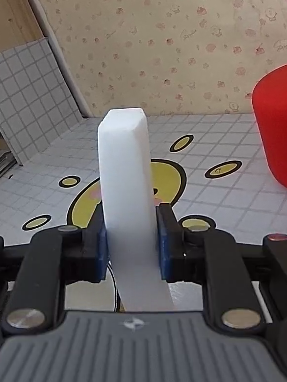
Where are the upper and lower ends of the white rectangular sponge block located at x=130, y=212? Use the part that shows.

x=117, y=108 and x=143, y=314

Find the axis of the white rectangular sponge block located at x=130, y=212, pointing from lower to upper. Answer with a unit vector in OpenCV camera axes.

x=-0.11, y=-0.97, z=-0.22

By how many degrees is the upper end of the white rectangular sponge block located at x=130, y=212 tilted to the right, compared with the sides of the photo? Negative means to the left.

-7

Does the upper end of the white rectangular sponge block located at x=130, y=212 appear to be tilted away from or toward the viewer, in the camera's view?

Toward.

